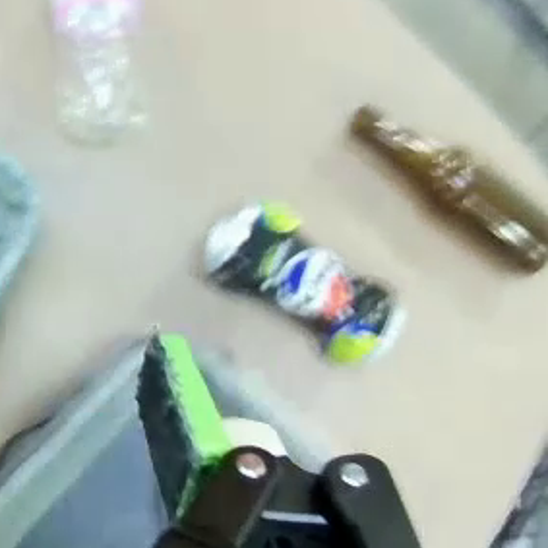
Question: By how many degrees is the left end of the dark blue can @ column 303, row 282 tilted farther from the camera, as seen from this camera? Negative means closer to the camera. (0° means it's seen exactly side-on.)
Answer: -22

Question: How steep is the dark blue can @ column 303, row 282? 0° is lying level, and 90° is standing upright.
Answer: 2 deg

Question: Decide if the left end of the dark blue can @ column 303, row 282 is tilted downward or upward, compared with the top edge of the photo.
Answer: upward

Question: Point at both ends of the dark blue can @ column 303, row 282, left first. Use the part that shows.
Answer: column 214, row 221 and column 391, row 345

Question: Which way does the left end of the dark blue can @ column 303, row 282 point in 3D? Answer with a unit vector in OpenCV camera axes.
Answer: [-0.78, -0.53, -0.33]

